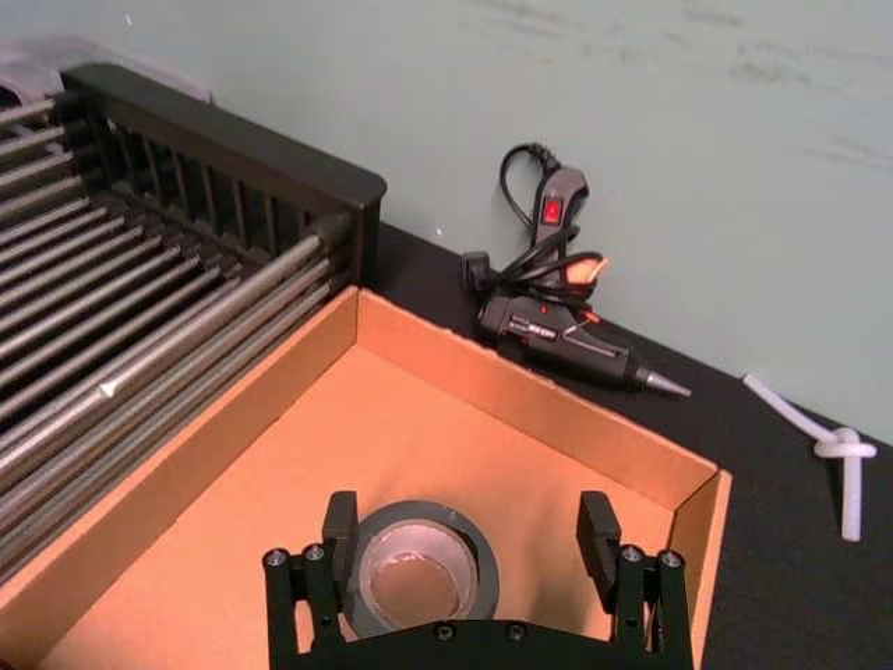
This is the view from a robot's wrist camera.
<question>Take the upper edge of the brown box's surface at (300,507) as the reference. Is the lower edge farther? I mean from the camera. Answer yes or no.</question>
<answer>No</answer>
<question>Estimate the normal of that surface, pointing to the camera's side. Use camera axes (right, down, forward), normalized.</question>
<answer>(0.15, -0.71, -0.69)</answer>
